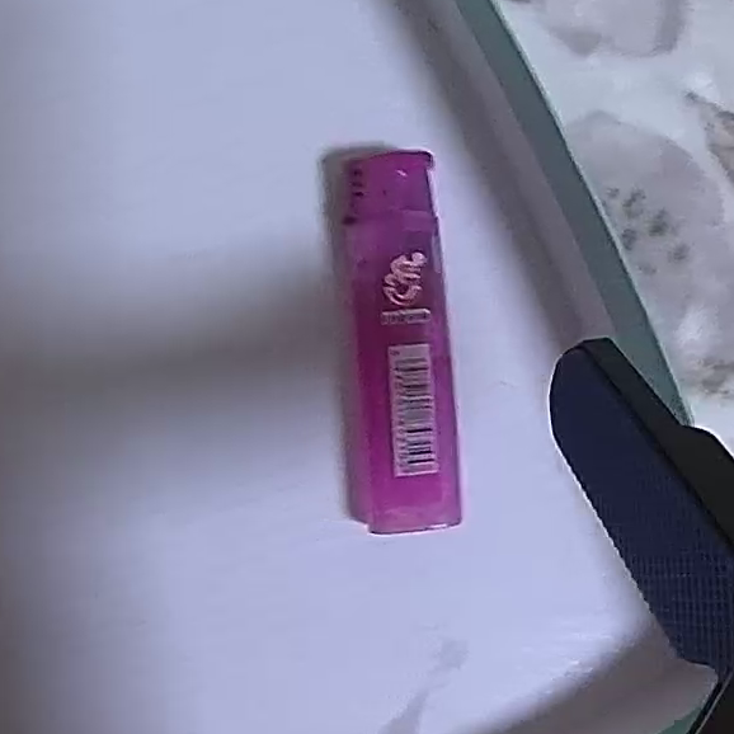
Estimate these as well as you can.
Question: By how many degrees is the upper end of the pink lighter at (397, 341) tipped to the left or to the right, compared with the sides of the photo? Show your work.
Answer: Ends: upper (382, 147); lower (405, 534)
Result: left by 3°

